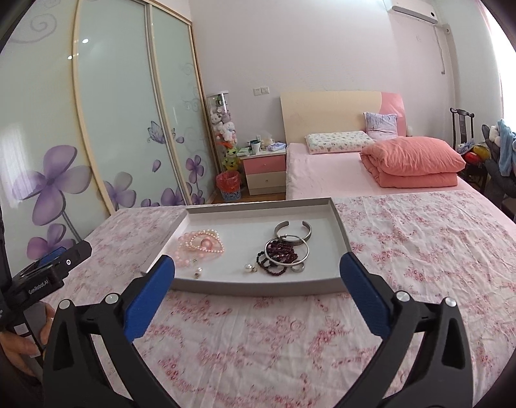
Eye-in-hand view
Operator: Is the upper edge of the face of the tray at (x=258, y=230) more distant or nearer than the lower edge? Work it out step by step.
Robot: Normal (right, down, forward): x=-0.16, y=-0.86, z=-0.49
Result: More distant.
